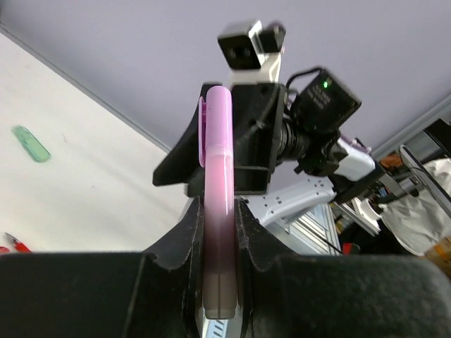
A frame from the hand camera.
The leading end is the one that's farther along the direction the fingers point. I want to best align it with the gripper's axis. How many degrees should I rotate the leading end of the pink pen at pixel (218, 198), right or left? turn it 3° right
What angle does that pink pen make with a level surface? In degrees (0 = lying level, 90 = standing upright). 19°
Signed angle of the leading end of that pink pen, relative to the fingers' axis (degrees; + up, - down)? 16
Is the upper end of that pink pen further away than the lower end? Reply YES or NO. YES
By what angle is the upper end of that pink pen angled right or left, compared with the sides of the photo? 2° left
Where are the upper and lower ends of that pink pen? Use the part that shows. (214, 86) and (222, 318)
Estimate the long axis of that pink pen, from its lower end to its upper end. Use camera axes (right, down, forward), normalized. [-0.04, -0.91, 0.42]
